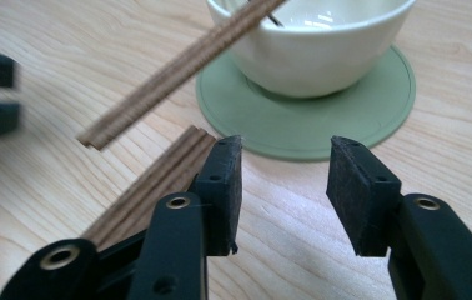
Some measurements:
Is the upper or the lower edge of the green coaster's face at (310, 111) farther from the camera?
Upper
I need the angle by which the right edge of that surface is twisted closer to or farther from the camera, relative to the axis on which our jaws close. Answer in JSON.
{"direction": "closer", "degrees": 4}
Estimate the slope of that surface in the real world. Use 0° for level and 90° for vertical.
1°
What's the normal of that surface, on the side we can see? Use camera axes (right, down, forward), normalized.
x=-0.14, y=-0.58, z=-0.80
